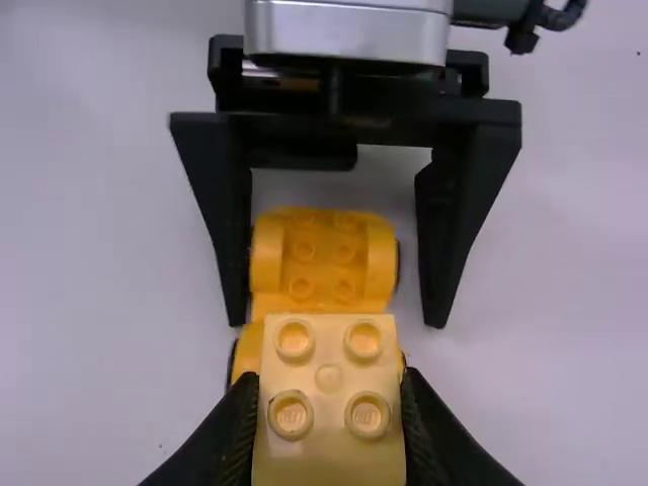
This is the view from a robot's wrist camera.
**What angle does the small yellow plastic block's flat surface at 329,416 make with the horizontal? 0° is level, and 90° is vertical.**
7 degrees

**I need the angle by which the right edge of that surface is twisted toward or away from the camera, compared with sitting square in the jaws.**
1 degree toward the camera

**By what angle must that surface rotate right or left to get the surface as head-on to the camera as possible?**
turn it 1 degree right

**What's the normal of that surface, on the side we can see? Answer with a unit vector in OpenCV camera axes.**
(-0.04, -0.50, -0.86)

